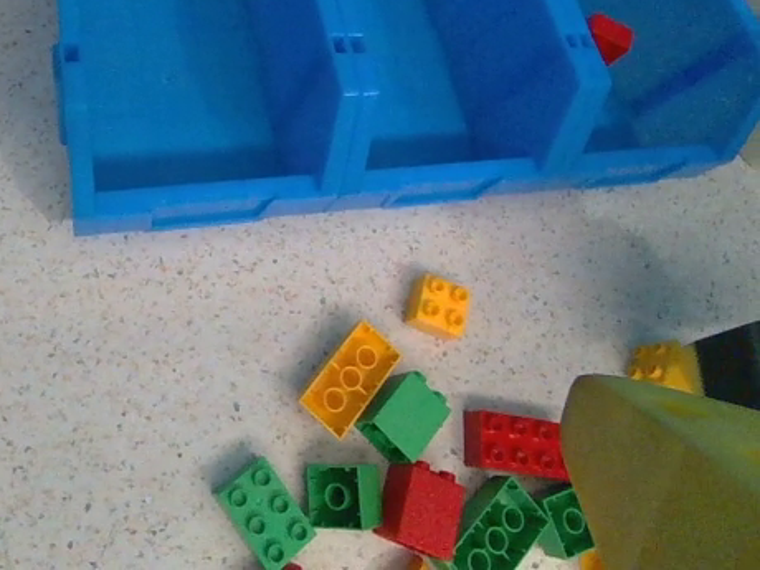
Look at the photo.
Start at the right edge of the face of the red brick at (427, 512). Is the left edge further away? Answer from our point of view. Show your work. Normal (right, down, forward): x=0.37, y=-0.22, z=-0.90
Result: nope
